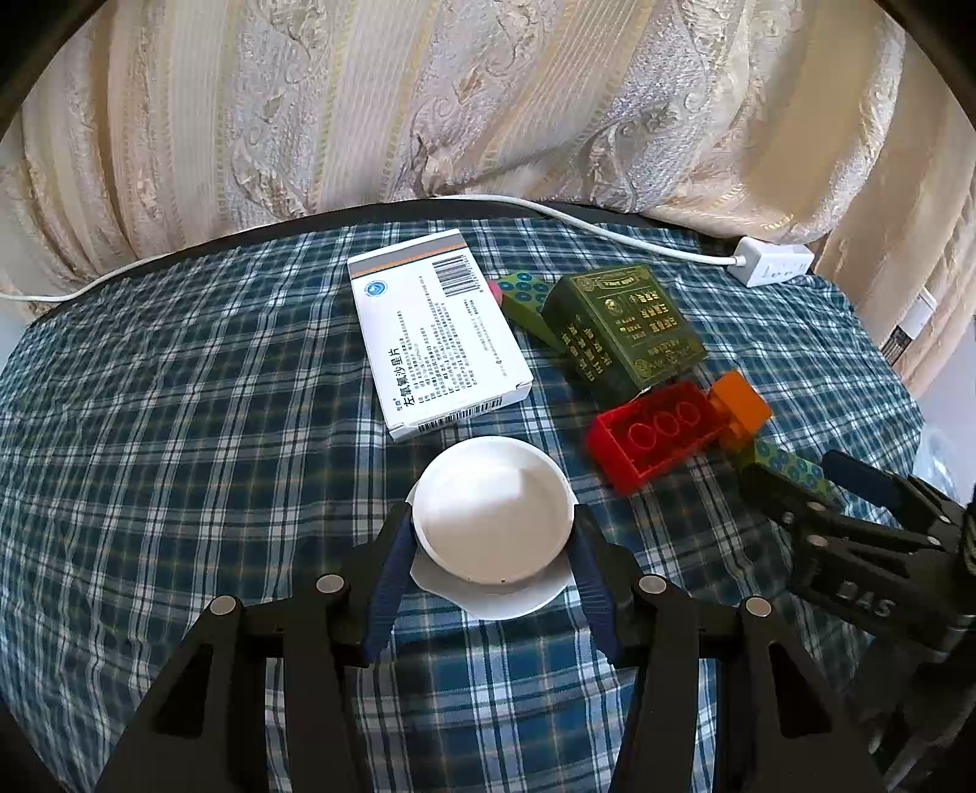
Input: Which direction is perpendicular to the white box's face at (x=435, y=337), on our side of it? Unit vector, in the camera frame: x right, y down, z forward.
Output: x=0.04, y=-0.42, z=-0.91
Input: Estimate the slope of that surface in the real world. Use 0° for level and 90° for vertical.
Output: 15°
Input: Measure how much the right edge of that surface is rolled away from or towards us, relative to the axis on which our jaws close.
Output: 2° away
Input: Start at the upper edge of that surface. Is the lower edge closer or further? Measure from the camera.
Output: Closer
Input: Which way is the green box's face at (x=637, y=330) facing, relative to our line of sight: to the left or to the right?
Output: Right
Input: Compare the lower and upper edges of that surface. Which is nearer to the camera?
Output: Lower
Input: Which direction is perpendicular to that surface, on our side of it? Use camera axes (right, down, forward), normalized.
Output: x=0.27, y=-0.42, z=-0.87
